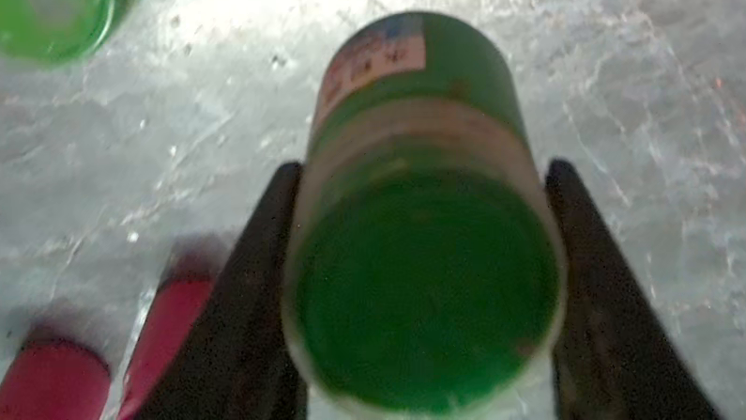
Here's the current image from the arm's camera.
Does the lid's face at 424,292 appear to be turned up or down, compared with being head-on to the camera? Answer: Down.
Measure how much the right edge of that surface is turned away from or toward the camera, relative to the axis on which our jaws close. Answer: 4° away.
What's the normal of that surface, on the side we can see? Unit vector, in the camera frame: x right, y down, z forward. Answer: [-0.01, 0.55, -0.83]
